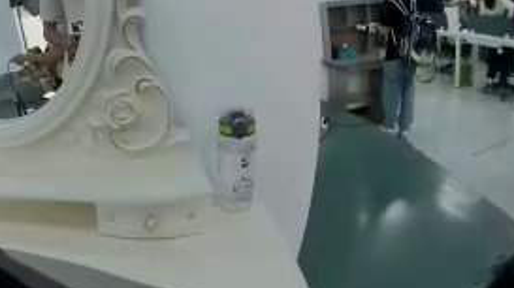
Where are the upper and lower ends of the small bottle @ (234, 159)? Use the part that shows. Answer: (237, 110) and (228, 208)
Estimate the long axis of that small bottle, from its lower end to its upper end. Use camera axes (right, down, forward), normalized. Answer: (0.08, -0.95, -0.29)
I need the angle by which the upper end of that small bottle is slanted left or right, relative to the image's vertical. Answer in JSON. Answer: {"direction": "right", "degrees": 5}
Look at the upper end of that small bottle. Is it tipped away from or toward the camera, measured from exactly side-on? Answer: toward
